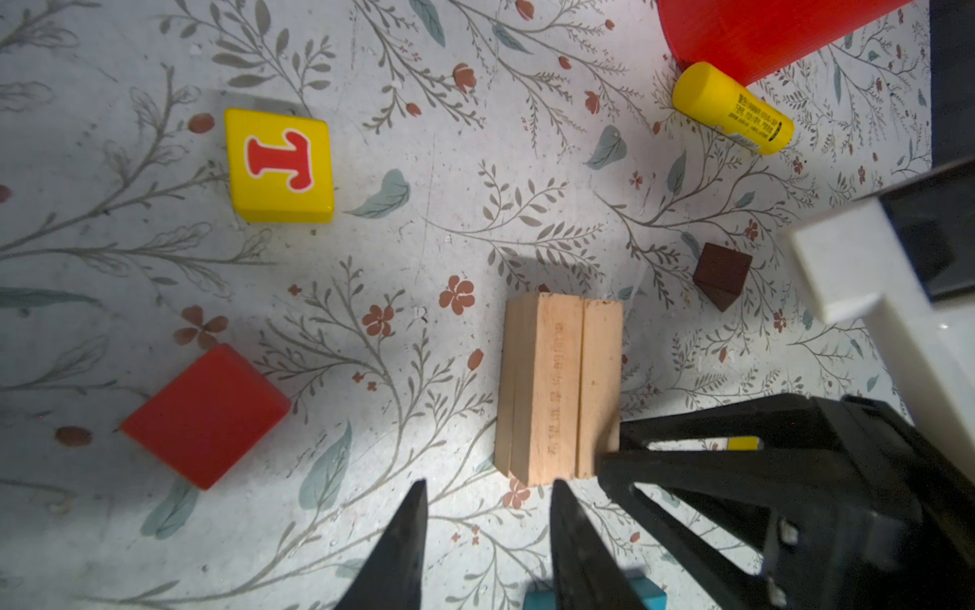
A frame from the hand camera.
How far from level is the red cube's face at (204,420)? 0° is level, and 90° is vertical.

0°.

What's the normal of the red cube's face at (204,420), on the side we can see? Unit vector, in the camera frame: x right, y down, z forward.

x=0.44, y=-0.01, z=-0.90

